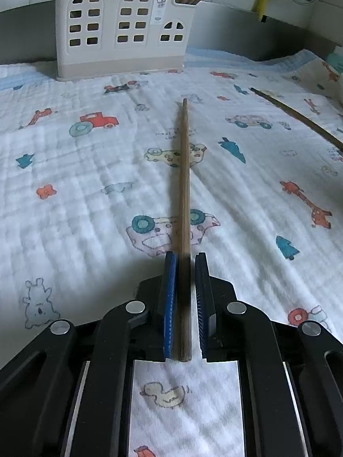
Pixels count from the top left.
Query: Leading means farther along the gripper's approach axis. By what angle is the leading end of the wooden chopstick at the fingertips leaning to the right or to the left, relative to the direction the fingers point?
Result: 0 degrees
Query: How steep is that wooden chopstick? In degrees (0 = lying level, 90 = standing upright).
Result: 1 degree
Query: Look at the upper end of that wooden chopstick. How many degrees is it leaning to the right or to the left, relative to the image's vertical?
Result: 0 degrees
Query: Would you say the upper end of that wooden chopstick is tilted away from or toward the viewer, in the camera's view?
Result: away
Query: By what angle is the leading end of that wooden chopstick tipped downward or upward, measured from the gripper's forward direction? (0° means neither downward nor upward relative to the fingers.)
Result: up by 34 degrees
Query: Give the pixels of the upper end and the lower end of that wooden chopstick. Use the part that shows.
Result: (184, 98) and (184, 361)
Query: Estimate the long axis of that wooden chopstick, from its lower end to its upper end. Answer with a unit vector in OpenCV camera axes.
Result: (0.03, -0.83, 0.55)
